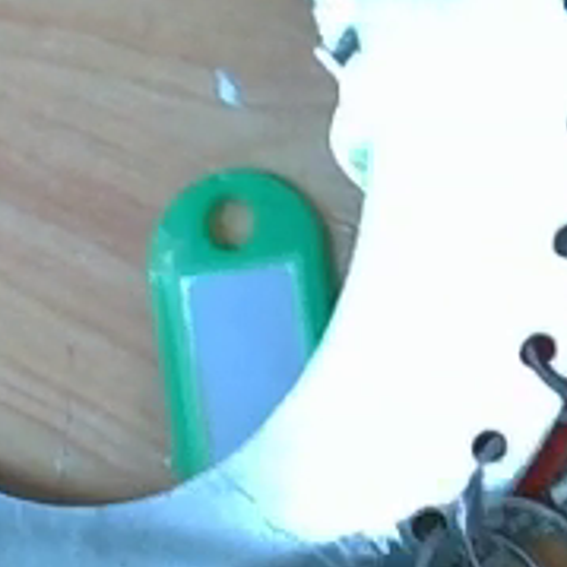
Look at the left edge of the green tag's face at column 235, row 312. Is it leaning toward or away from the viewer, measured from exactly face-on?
away

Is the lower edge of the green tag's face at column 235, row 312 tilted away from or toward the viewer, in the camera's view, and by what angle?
4 degrees away

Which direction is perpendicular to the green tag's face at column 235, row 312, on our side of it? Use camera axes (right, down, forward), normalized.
(-0.34, 0.05, -0.94)

